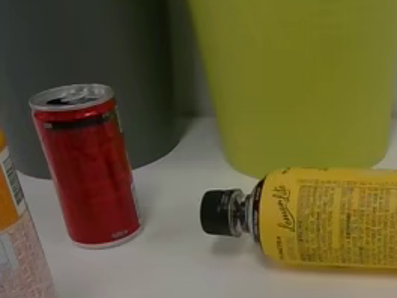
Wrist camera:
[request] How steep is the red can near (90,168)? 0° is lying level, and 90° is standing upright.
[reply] 88°
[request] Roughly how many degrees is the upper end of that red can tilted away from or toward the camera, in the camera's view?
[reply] 20° toward
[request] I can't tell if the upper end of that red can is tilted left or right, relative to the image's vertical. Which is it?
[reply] left
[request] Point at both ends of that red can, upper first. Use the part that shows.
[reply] (66,86) and (113,245)
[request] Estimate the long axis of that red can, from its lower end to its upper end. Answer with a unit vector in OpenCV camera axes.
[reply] x=-0.16, y=-0.93, z=-0.34
